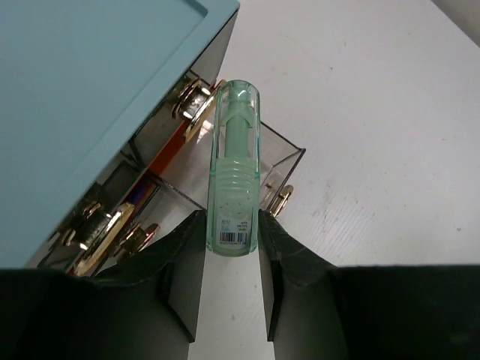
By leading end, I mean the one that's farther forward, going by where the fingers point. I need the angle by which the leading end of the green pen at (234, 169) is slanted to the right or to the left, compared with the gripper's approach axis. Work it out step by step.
Ends: upper (239, 80); lower (230, 256)
Axis, lower to upper (right, down, forward): [0.05, -1.00, 0.07]
Fingers: [0.00, -0.77, 0.64]
Result: 4° right.

